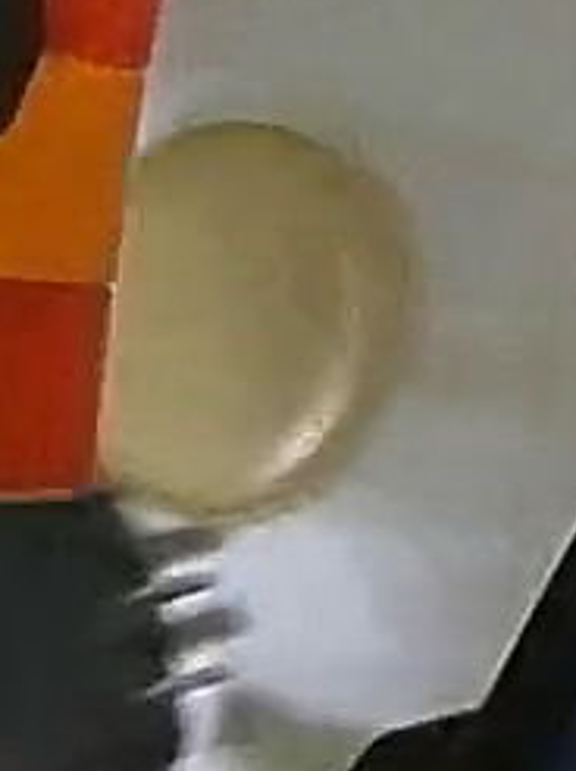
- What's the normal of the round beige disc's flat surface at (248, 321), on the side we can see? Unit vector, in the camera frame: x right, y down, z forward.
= [-0.49, -0.13, -0.86]
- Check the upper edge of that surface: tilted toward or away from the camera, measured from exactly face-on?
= away
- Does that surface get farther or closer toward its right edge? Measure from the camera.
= closer
